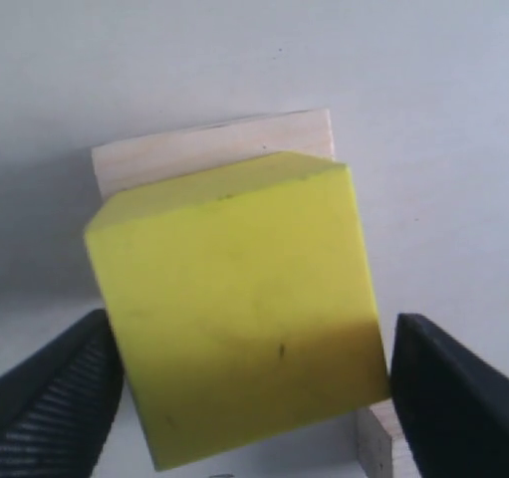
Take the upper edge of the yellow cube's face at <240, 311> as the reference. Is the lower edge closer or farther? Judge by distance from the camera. farther
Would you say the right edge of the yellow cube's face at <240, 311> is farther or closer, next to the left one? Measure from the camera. farther
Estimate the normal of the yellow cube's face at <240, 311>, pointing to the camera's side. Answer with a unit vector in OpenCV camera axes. x=0.18, y=0.21, z=-0.96
